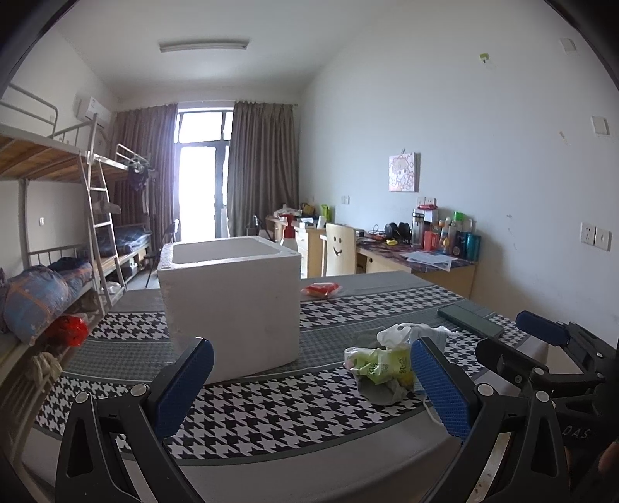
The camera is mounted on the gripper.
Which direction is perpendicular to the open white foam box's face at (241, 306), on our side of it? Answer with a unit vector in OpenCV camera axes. x=0.53, y=0.20, z=-0.83
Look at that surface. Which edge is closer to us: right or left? Left.
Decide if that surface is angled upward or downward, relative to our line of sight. Down.
